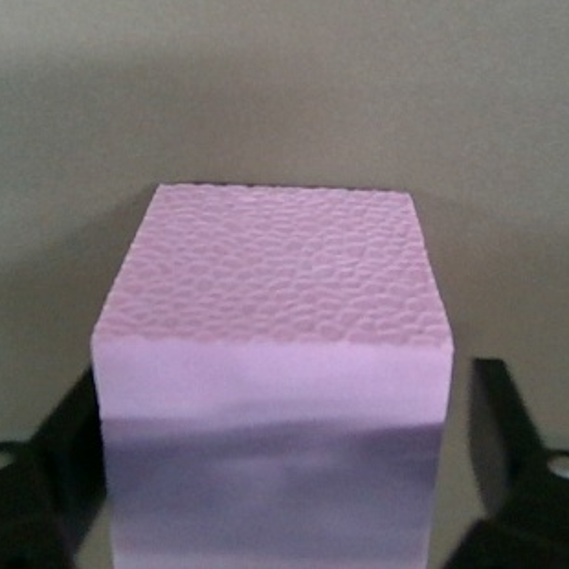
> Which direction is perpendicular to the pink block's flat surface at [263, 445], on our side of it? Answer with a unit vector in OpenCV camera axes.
x=-0.03, y=0.53, z=-0.85
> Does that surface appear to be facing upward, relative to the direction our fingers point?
No.
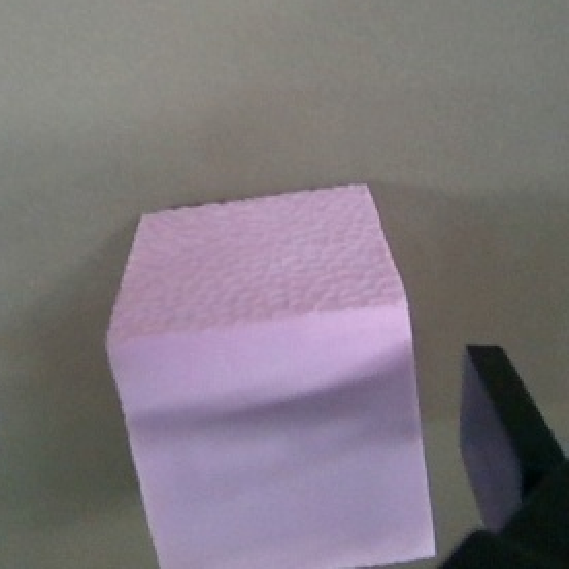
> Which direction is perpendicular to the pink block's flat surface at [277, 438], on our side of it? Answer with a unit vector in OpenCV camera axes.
x=0.06, y=0.45, z=-0.89
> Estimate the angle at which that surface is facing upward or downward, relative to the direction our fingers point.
8° down.
